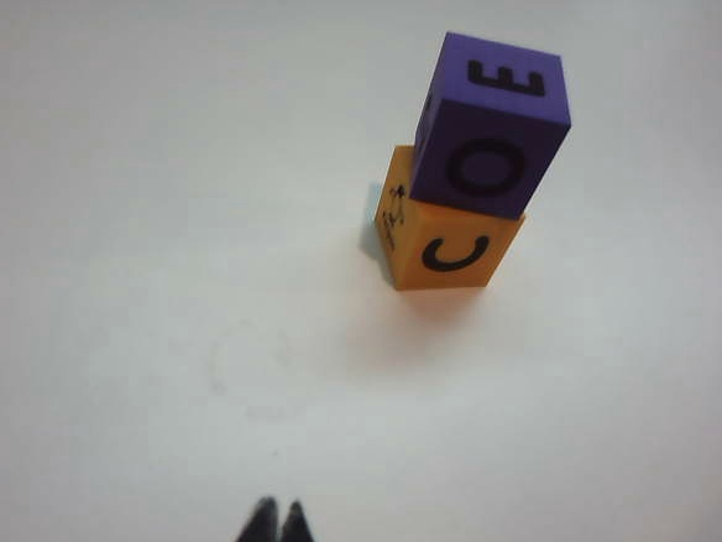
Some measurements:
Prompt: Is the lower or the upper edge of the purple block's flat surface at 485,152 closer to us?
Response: the upper edge

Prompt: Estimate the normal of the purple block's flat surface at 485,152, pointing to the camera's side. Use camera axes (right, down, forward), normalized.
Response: (-0.13, 0.74, -0.66)

